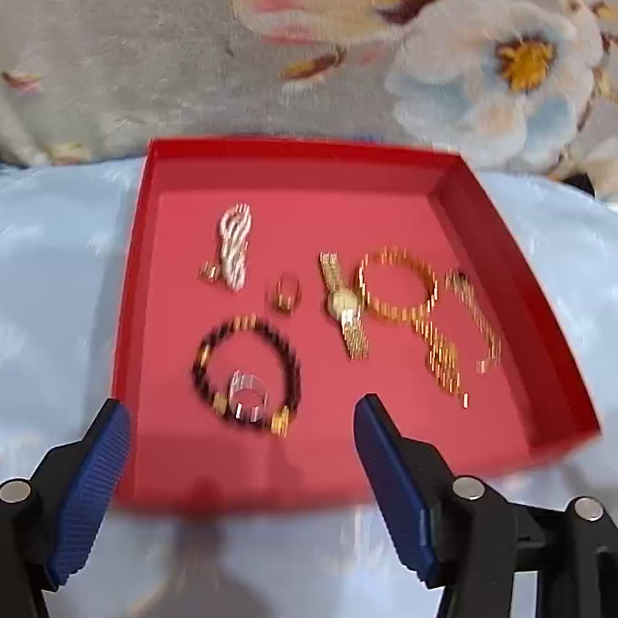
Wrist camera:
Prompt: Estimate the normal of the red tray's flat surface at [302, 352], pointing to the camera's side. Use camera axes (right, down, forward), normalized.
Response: [0.18, -0.59, -0.79]

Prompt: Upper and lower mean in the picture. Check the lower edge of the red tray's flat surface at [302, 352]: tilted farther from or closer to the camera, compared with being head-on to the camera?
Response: closer to the camera

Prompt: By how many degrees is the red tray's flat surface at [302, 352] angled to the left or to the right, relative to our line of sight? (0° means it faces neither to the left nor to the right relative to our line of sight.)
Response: 11 degrees to the right

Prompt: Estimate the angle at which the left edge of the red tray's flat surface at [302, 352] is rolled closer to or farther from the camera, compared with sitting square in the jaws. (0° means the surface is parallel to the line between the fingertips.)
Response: 2 degrees closer to the camera

